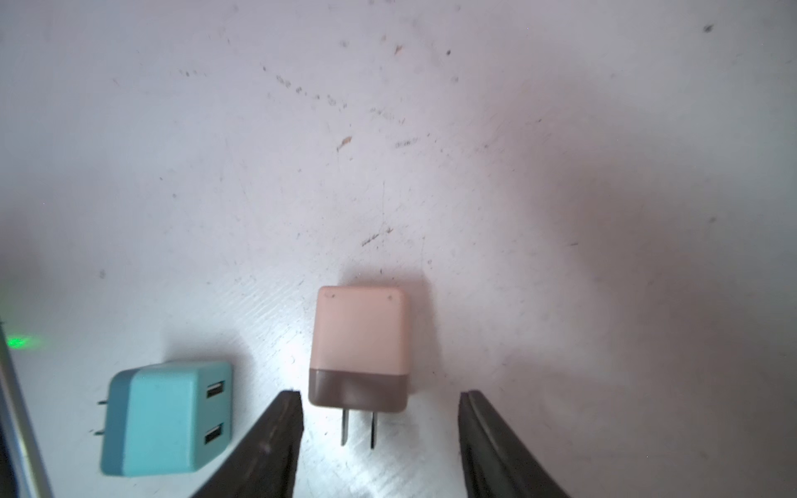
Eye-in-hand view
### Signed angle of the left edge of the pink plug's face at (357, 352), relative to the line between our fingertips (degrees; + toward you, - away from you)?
-6

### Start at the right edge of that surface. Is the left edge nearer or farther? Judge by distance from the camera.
farther

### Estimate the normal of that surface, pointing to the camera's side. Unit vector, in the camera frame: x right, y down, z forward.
[-0.07, -0.22, -0.97]

